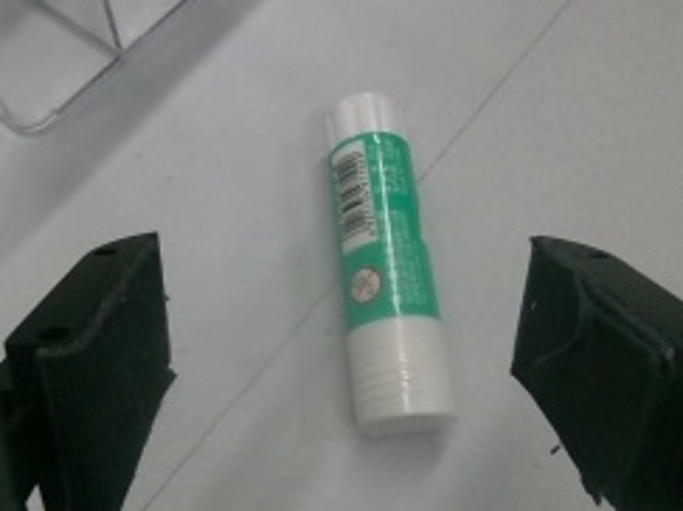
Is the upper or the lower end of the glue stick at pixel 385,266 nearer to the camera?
lower
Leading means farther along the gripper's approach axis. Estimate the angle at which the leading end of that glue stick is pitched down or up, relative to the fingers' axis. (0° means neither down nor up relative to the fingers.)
53 deg up
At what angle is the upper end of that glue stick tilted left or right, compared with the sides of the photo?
8 deg left
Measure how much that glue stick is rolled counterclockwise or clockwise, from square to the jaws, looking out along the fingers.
6 deg counterclockwise
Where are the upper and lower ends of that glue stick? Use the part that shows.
360,94 and 408,431
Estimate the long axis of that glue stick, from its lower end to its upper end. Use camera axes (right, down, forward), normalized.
x=-0.11, y=-0.89, z=0.45
